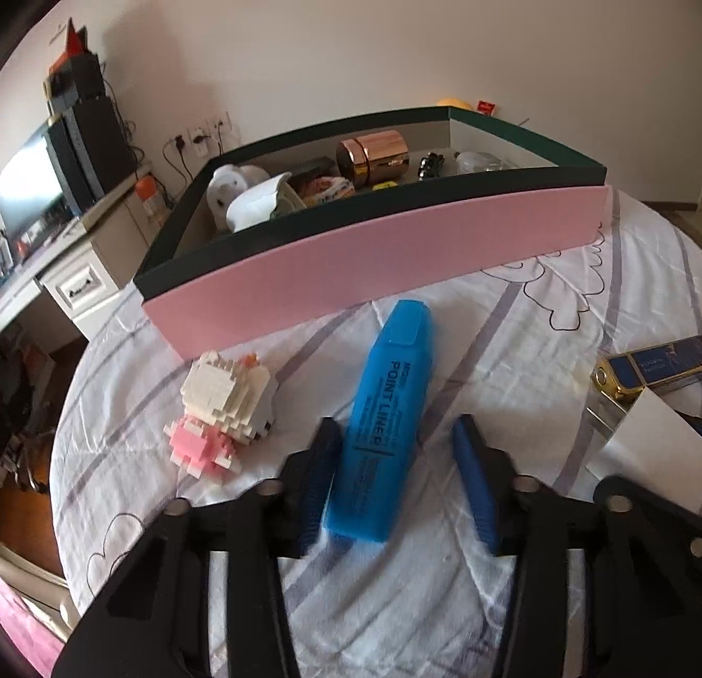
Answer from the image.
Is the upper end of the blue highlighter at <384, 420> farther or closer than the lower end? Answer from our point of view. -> Farther
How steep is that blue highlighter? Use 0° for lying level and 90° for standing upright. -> 2 degrees
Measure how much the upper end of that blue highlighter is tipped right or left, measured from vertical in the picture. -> Right by 14 degrees
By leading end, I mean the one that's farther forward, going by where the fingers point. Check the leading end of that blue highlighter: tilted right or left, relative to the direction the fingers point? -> Right
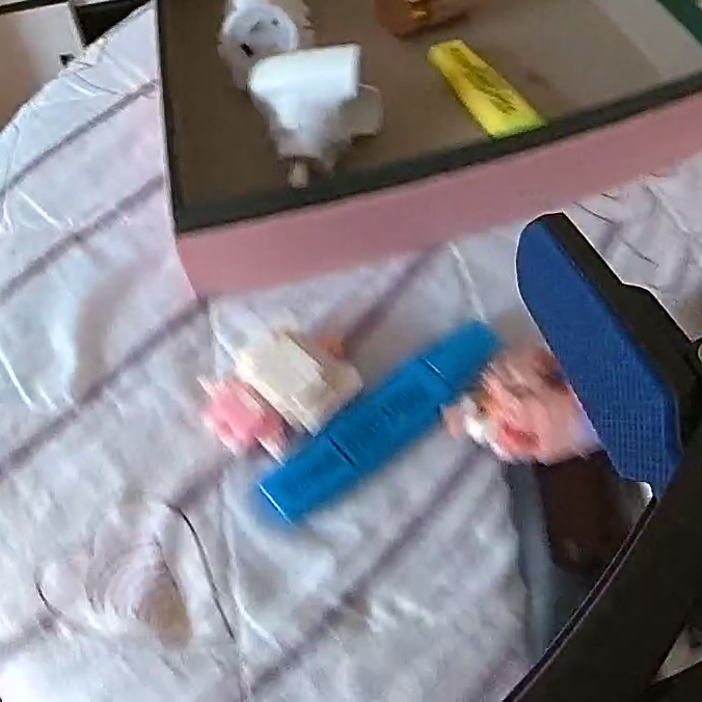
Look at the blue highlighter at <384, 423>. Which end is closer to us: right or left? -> The left end
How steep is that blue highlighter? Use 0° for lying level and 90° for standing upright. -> 2 degrees
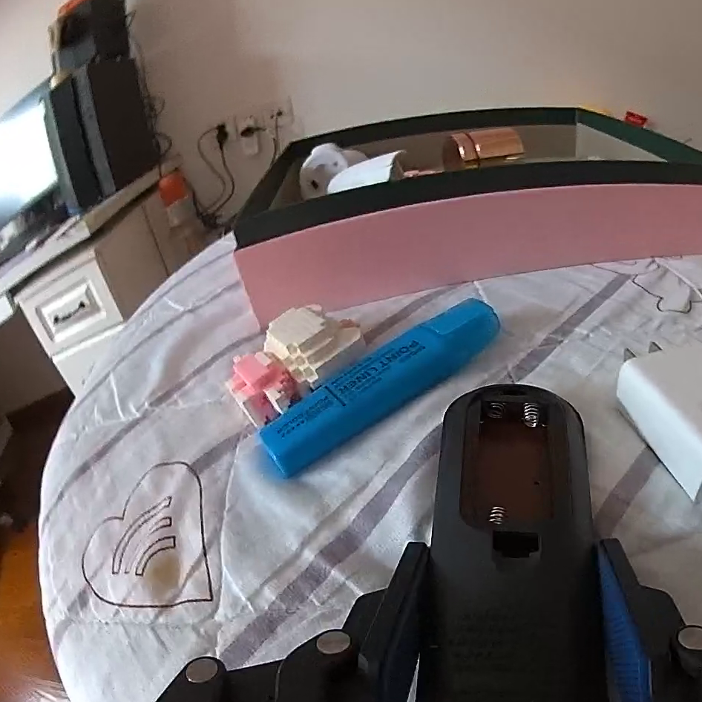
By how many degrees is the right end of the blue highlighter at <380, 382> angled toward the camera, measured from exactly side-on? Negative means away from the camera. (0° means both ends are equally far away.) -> -18
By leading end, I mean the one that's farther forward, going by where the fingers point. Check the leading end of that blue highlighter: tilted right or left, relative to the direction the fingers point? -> Right
